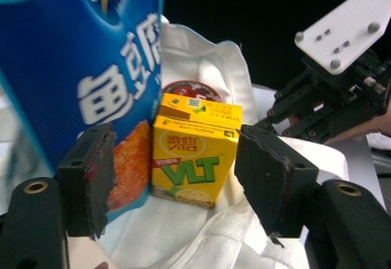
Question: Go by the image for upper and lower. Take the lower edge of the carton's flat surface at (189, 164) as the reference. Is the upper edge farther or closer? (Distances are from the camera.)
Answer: Closer.

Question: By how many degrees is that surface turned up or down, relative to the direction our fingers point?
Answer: 29 degrees down.

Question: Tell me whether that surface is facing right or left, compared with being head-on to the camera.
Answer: Left.

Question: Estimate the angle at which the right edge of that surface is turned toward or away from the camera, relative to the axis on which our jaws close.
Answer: 14 degrees toward.

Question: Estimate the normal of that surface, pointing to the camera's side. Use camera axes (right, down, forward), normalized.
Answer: (-0.12, 0.70, -0.71)

